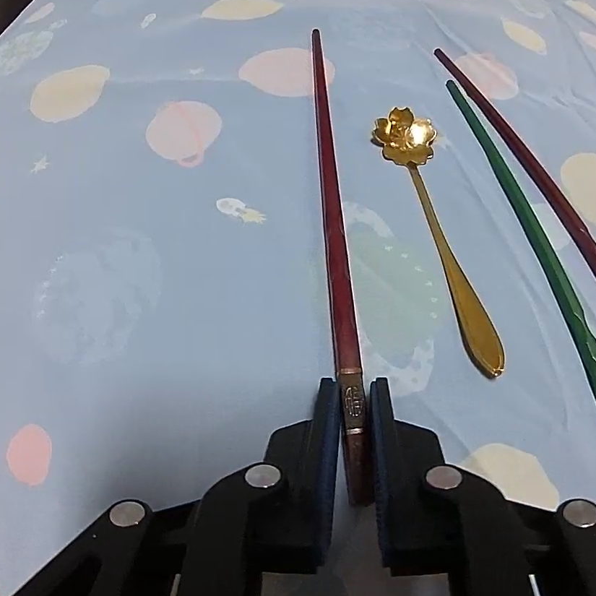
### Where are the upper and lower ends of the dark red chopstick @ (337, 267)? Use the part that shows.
(315, 29) and (363, 504)

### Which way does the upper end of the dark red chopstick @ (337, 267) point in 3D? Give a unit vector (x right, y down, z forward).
(-0.04, -0.87, 0.49)

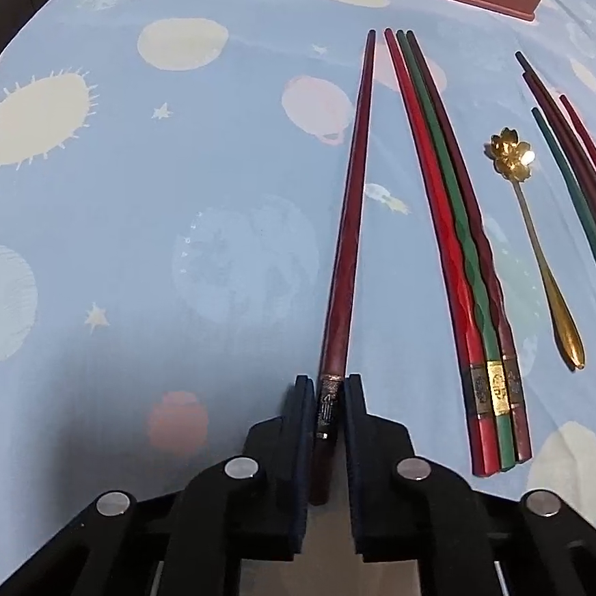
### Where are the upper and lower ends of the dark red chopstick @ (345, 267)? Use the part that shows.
(371, 30) and (316, 504)

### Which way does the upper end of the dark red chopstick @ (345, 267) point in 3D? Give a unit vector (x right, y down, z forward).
(0.15, -0.90, 0.40)

